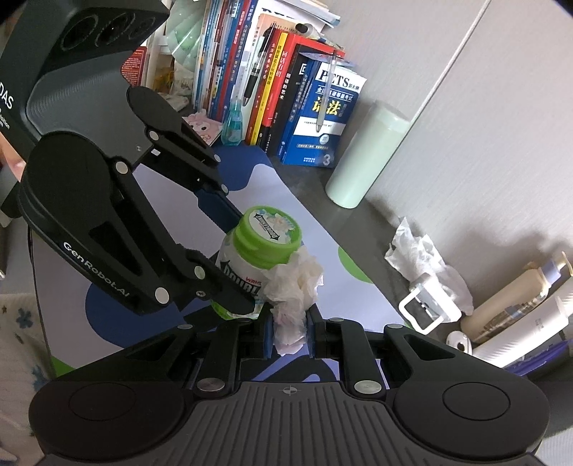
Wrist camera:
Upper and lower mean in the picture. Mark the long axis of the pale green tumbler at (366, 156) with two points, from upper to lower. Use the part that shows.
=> (394, 108) and (336, 204)
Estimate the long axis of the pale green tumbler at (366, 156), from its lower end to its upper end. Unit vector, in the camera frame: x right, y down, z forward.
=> (0.33, -0.66, -0.68)
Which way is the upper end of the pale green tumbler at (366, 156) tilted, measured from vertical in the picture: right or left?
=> Right.
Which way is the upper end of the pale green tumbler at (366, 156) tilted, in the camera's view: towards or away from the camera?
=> Towards the camera.
